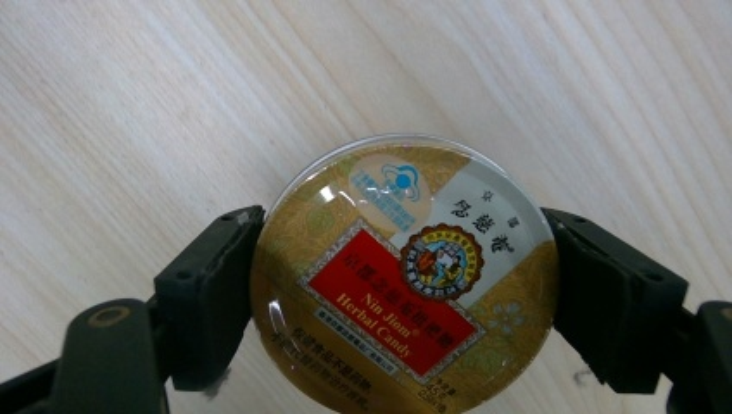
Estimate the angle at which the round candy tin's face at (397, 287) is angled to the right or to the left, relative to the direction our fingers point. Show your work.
Normal (right, down, forward): x=0.03, y=0.24, z=-0.97
Fingers: x=-0.01, y=-0.31, z=0.95
Result: 1 degree to the right
